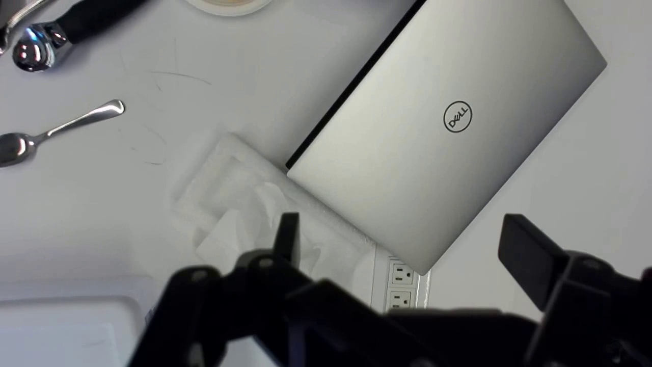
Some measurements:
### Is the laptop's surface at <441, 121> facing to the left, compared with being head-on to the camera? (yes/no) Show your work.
Normal (right, down, forward): x=0.09, y=0.19, z=-0.98
Result: no

